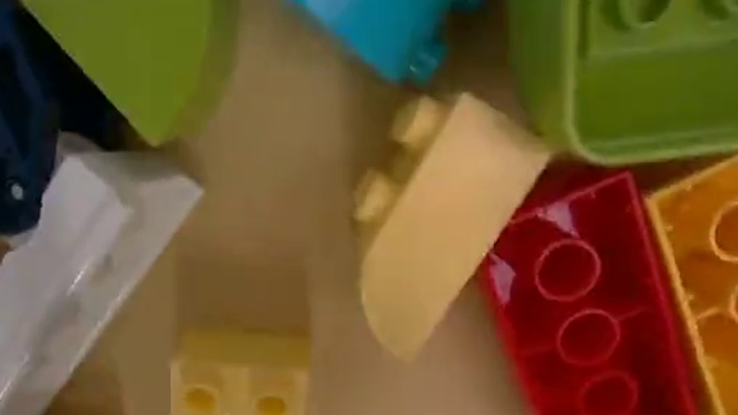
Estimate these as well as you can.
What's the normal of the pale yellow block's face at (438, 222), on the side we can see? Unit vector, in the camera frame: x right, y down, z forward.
(0.04, 0.19, -0.98)

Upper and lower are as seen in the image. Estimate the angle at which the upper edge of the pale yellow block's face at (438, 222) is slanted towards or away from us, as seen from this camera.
towards by 13°

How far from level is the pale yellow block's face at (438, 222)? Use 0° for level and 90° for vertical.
2°

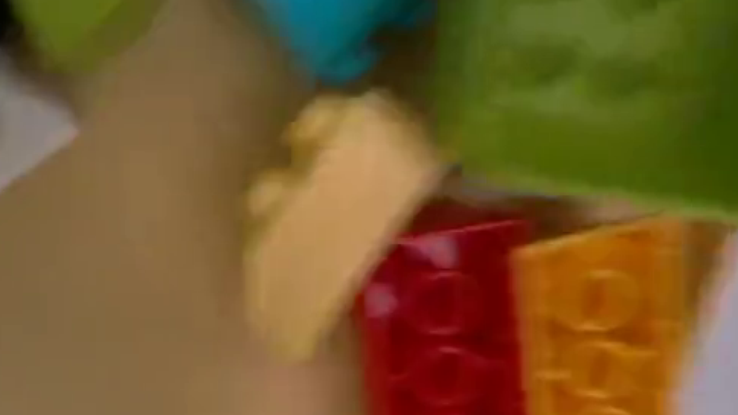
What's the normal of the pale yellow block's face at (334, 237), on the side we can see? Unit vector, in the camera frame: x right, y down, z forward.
(0.20, 0.13, -0.97)

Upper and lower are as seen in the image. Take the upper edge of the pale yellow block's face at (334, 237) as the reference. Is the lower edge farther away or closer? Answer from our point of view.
farther away

